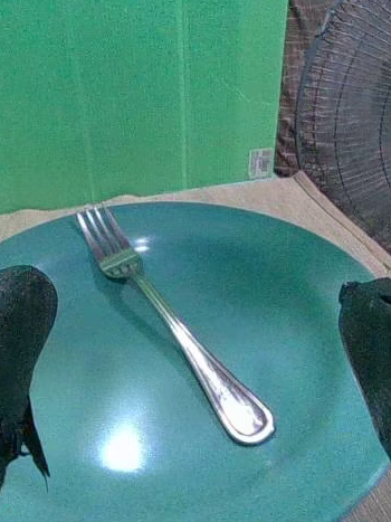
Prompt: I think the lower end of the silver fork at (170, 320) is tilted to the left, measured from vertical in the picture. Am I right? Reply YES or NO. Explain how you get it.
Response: Ends: lower (263, 441); upper (84, 209)
Result: NO

